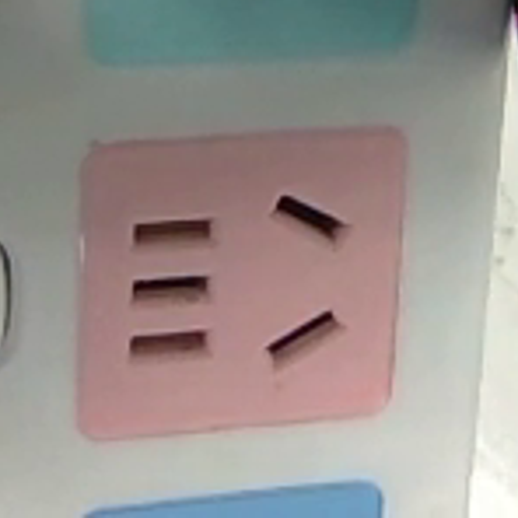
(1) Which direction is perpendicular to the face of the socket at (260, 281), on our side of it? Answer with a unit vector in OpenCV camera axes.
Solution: (0.22, 0.53, -0.82)
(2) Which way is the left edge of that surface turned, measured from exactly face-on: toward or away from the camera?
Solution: Toward.
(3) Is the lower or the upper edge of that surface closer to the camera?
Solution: Upper.
